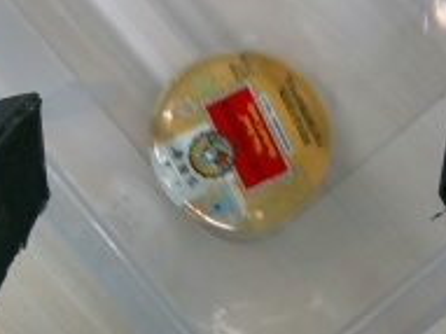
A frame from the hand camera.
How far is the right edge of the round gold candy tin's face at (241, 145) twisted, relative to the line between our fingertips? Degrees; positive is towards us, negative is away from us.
3
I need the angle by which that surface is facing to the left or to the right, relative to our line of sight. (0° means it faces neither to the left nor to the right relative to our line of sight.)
Right by 2°.
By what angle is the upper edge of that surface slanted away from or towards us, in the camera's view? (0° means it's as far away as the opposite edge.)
Towards by 6°.
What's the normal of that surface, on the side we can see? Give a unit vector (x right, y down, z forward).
[0.00, 0.15, -0.99]
